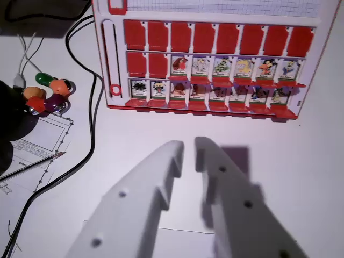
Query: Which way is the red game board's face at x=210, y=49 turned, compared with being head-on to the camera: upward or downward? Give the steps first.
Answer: Normal (right, down, forward): x=-0.08, y=0.53, z=-0.84
Result: Downward.
